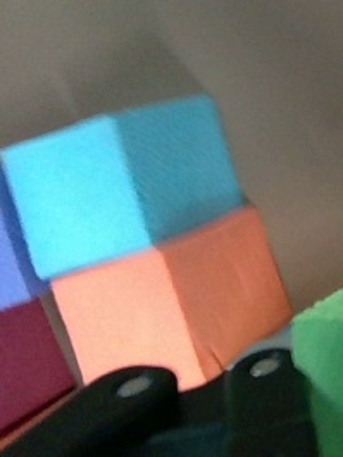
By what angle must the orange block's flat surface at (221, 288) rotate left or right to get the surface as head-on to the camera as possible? Turn it left by 44°
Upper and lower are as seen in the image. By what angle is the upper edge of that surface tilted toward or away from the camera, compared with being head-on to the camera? Away from the camera by 12°
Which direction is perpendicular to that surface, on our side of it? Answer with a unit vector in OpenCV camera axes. x=0.65, y=-0.19, z=-0.74
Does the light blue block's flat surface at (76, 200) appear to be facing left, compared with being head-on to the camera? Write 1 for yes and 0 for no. 1
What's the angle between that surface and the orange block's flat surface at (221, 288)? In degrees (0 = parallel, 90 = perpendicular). 86°
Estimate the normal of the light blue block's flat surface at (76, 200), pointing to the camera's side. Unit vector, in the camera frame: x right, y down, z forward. x=-0.65, y=0.25, z=-0.72
